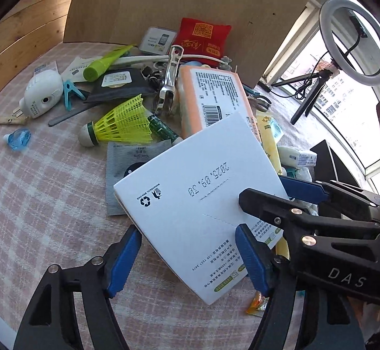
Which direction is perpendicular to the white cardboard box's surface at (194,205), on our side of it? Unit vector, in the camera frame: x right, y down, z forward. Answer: x=0.22, y=-0.16, z=-0.96
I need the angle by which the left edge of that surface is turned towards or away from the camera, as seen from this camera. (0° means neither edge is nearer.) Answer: Towards by 15°
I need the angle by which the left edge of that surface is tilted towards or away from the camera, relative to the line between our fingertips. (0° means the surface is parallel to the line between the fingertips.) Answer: Towards by 12°
